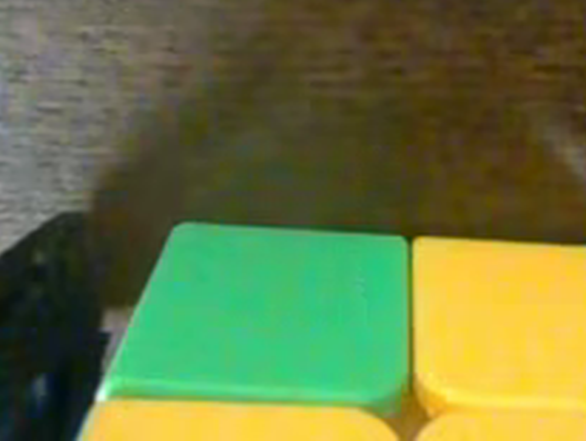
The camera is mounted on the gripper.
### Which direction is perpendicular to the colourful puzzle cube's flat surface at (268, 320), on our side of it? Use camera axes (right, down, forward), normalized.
[0.02, -0.88, -0.48]

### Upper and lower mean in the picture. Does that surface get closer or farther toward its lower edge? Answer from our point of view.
Closer

